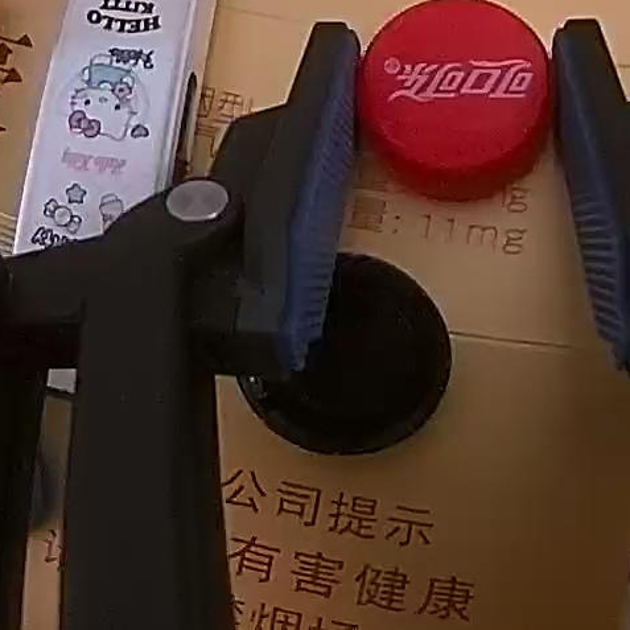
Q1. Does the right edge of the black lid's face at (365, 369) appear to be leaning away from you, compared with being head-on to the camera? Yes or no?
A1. no

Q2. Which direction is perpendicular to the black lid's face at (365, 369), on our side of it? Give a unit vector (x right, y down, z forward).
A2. x=-0.23, y=0.00, z=-0.97

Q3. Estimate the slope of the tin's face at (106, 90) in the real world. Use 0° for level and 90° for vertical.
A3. 4°

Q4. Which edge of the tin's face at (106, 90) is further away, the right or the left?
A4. left

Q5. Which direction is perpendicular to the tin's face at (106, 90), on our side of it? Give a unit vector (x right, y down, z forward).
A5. x=-0.23, y=-0.02, z=-0.97

